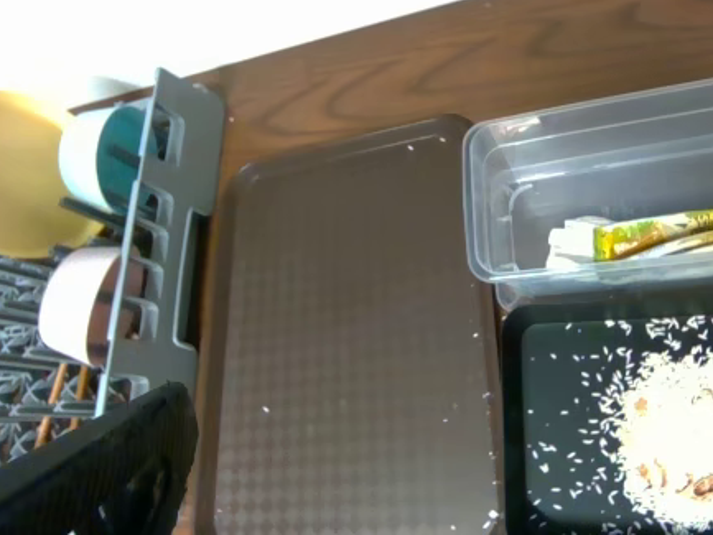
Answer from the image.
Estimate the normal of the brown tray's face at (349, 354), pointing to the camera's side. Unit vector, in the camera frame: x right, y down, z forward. [-0.45, -0.28, -0.85]
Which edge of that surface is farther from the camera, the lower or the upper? the upper edge
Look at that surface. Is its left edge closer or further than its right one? further
